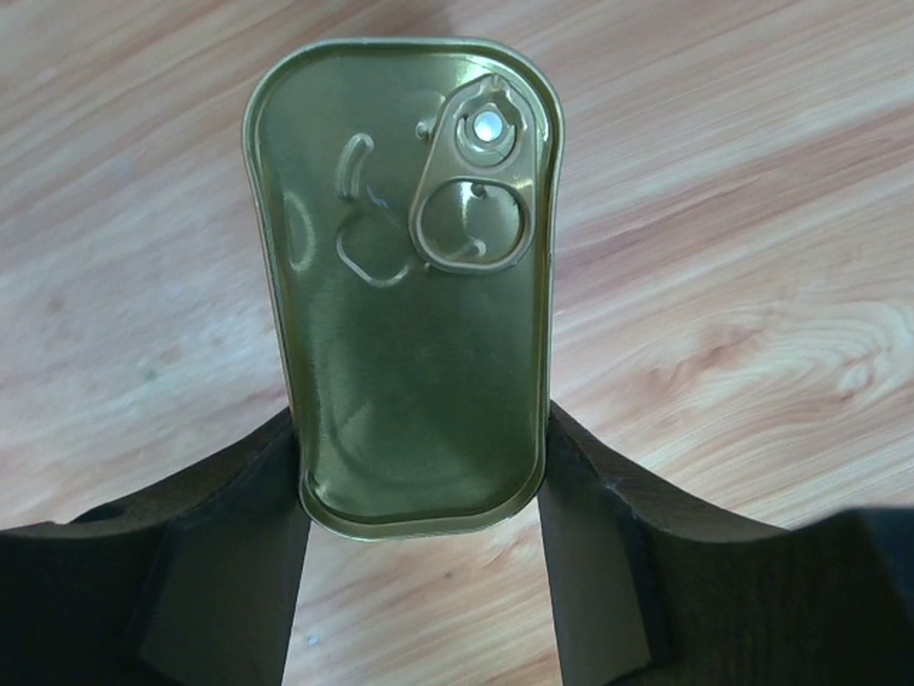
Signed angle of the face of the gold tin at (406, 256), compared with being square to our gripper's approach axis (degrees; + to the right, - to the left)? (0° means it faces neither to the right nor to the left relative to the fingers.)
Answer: 6
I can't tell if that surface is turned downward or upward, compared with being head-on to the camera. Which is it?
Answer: down
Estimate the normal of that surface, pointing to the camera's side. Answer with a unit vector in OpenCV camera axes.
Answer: (0.09, 0.32, -0.94)
